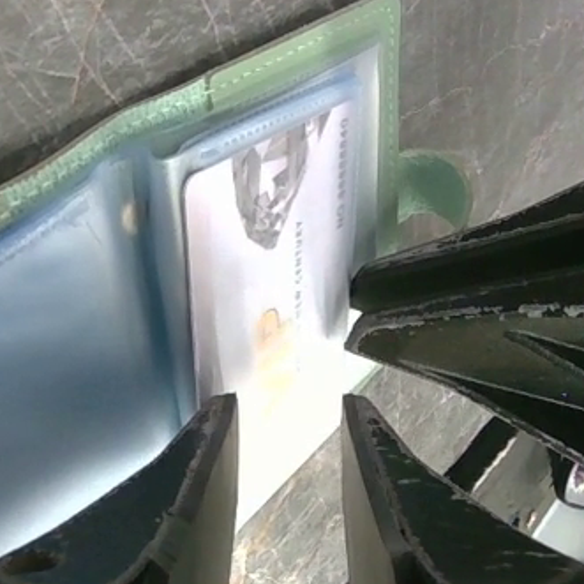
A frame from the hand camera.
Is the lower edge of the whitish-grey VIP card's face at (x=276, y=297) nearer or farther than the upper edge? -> farther
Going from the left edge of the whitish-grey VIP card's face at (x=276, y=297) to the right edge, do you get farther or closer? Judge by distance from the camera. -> farther
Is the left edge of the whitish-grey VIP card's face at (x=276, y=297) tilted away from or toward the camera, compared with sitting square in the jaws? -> toward
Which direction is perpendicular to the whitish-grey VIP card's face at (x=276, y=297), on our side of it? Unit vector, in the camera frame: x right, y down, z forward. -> (0.80, 0.30, -0.52)
